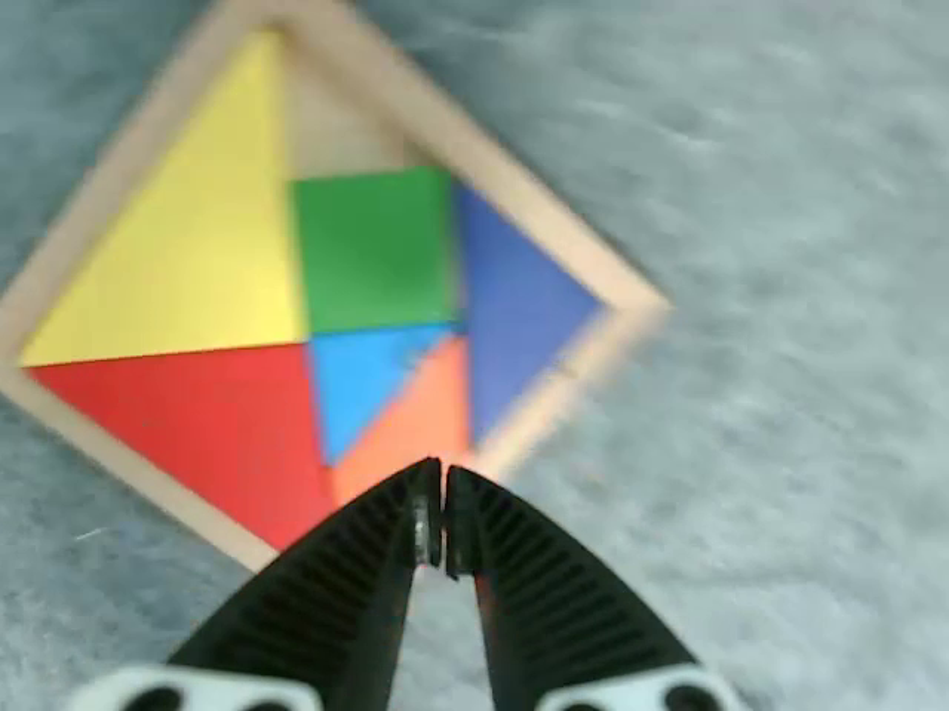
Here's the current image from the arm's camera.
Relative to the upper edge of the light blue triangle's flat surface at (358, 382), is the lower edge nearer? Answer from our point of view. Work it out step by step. Normal (right, down, forward): [0.05, 0.18, -0.98]
Result: No.
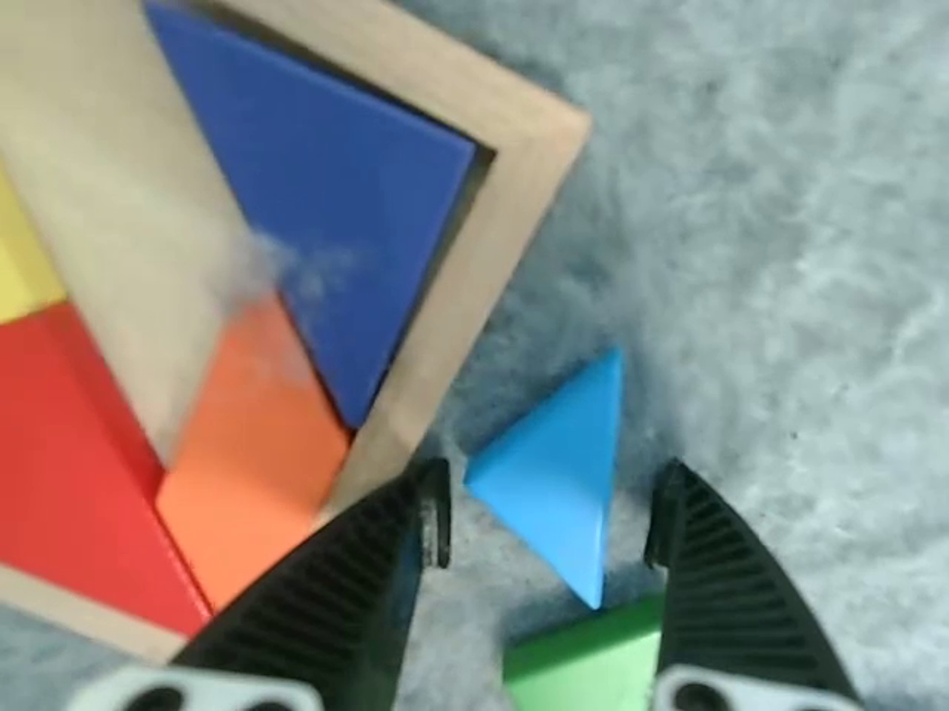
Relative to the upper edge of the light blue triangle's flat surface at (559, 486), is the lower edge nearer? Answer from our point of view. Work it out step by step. Normal (right, down, forward): [-0.12, 0.26, -0.96]
Result: No.
